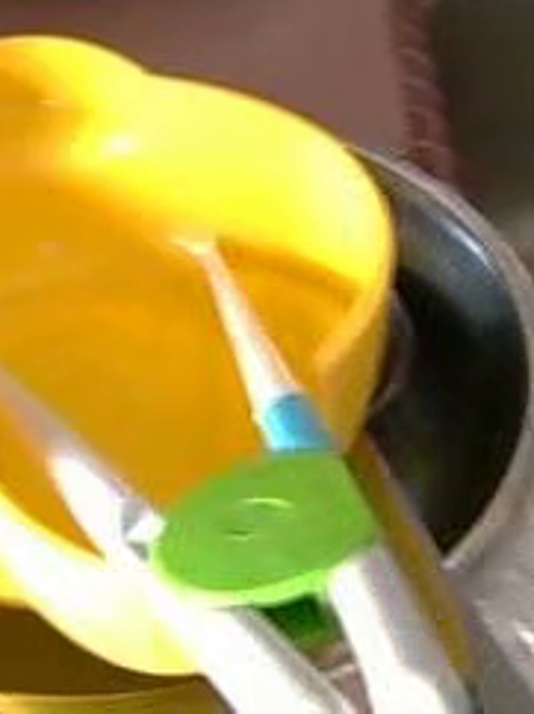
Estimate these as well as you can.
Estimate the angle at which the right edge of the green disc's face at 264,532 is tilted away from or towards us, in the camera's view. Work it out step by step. Normal (right, down, forward): x=-0.10, y=-0.77, z=-0.62
Result: Towards by 8 degrees.
